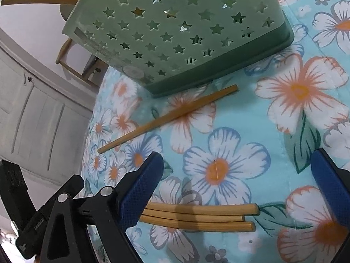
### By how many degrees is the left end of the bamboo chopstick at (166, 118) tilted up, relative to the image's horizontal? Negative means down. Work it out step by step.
Ends: left (97, 152); right (237, 86)
Result: -25

